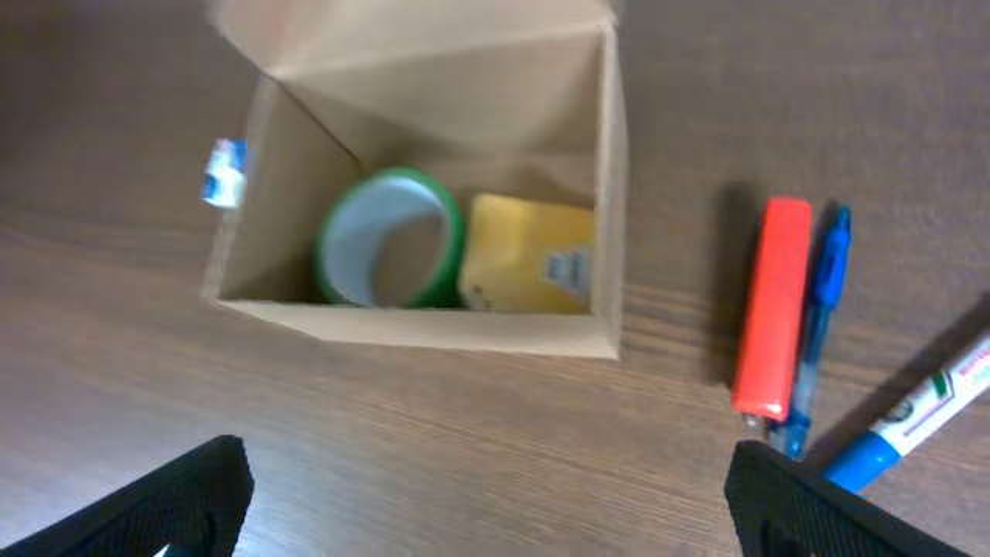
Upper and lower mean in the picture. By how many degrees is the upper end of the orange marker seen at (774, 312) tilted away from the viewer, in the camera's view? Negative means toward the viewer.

7

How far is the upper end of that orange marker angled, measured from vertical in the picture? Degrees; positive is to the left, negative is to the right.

-8

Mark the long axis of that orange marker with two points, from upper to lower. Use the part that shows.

(791, 197) and (757, 426)

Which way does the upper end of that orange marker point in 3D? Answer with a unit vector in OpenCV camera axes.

x=0.20, y=-0.98, z=0.10

